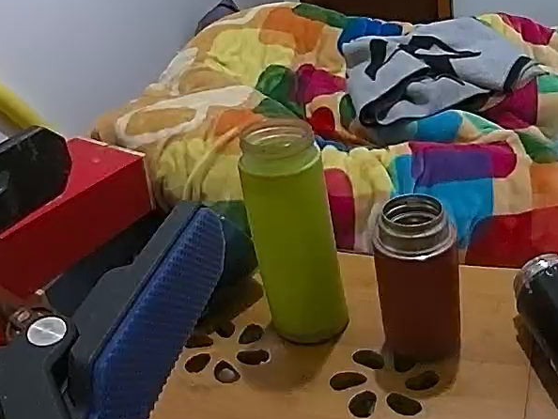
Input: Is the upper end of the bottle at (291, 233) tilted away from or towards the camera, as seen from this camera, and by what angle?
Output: 32 degrees towards
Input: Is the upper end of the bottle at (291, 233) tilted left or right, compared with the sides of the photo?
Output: left
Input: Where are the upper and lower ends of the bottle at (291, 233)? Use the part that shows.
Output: (276, 118) and (310, 345)
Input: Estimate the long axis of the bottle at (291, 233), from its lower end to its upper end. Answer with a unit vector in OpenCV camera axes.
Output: [-0.12, -0.87, -0.48]
